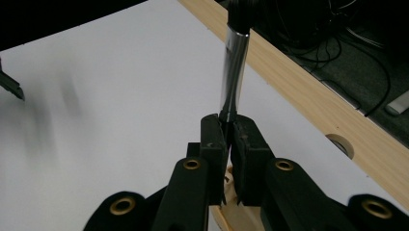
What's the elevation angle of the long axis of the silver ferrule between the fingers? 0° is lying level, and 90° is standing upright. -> 70 deg
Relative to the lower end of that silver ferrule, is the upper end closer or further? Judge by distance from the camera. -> closer
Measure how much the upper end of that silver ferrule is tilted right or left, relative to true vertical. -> right by 3 deg
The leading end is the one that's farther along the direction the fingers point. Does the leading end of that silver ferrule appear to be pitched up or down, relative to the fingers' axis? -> down
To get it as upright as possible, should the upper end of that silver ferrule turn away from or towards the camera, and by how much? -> turn it towards the camera by 20 deg
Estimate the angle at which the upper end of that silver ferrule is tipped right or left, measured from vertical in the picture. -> right by 7 deg
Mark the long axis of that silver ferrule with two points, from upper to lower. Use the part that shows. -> (238, 28) and (227, 122)
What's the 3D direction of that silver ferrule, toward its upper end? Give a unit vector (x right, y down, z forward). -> (0.02, -0.78, -0.62)
